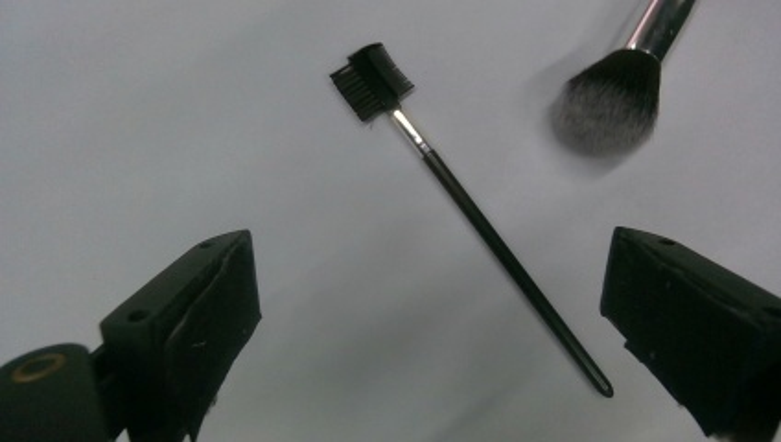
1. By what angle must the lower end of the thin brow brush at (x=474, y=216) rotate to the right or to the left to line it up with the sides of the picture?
Turn it left by 37°.
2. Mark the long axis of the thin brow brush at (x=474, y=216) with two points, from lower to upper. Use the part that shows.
(x=612, y=395) and (x=351, y=55)
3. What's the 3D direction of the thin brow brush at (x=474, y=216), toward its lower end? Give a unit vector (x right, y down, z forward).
x=0.60, y=0.80, z=-0.04
